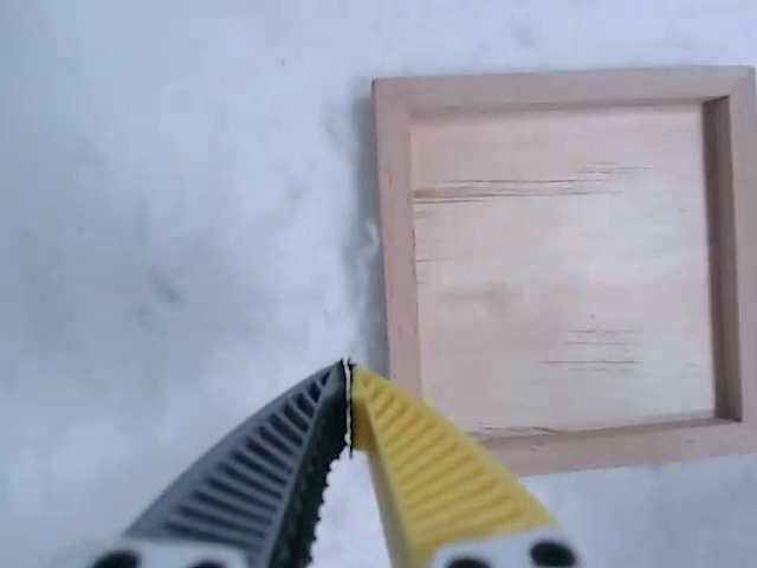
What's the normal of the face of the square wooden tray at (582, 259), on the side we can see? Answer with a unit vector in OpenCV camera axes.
(0.06, 0.01, -1.00)
